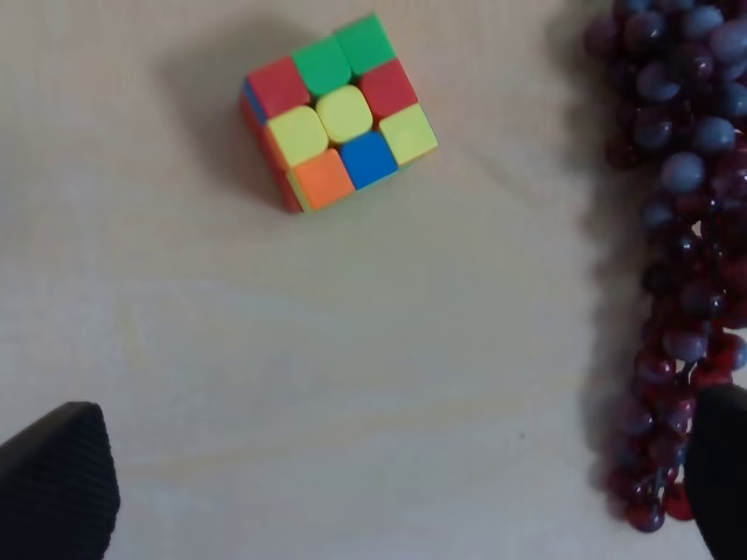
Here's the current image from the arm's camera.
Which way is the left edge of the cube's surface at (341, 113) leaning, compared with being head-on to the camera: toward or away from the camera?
Toward the camera
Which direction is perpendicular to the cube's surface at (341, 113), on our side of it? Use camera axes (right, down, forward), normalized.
(0.23, 0.03, -0.97)
